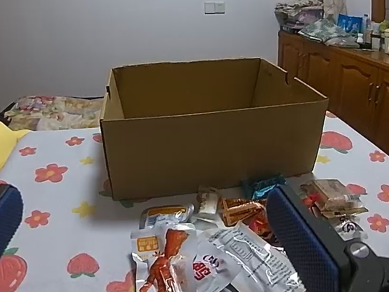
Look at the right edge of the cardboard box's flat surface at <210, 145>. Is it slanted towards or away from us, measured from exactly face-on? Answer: Away
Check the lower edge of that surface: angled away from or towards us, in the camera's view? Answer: Away
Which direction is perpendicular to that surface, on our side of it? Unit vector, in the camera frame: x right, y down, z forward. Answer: [0.21, 0.54, -0.82]
